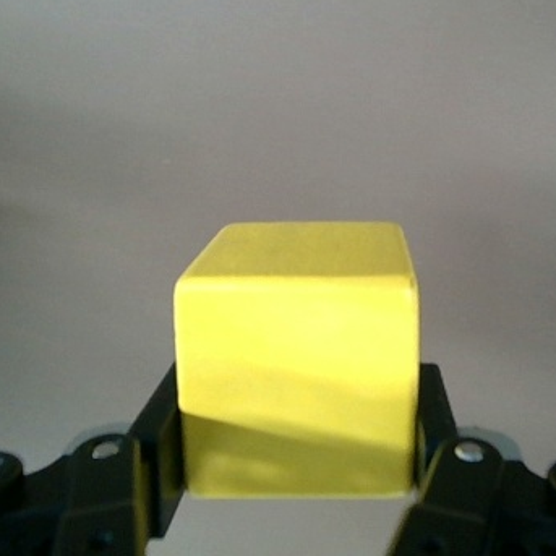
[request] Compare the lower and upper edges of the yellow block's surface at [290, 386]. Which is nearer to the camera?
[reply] The upper edge
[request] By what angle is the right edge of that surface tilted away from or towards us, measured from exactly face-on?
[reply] Towards us by 5°
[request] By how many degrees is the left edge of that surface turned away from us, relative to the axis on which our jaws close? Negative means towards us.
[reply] 0
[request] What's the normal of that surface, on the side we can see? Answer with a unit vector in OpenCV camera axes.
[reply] (-0.10, 0.24, -0.96)
